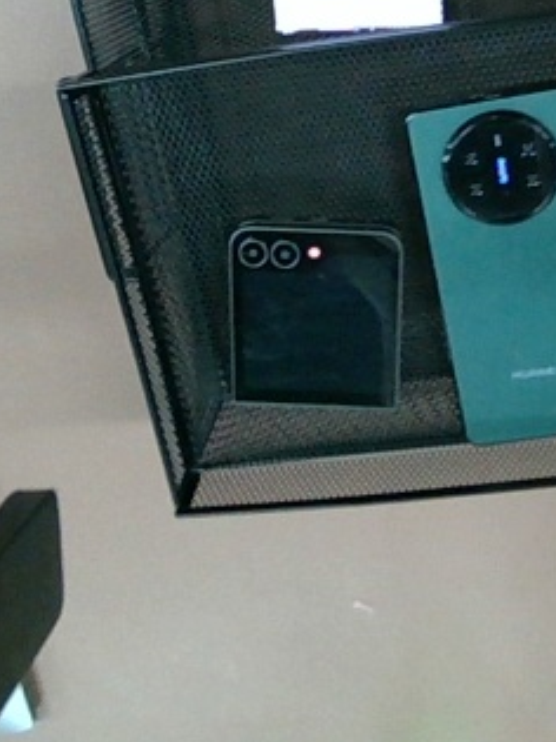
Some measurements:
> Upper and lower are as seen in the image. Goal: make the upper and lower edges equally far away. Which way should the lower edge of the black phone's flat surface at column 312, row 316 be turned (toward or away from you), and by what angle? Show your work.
Normal (right, down, forward): x=-0.20, y=0.47, z=-0.86
Result: Turn it 25° toward me.
